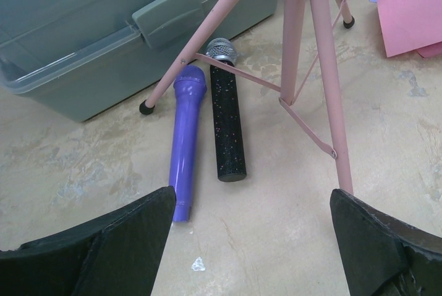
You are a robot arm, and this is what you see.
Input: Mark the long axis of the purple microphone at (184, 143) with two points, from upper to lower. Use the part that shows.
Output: (190, 65) and (179, 221)
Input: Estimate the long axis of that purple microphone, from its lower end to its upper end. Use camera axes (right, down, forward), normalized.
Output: (0.02, -0.94, 0.34)
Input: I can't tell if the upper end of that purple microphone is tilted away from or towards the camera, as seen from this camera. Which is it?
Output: Away.
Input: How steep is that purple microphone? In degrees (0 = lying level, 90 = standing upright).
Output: 4°.
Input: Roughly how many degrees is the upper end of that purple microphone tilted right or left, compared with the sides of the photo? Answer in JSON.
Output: {"direction": "right", "degrees": 4}
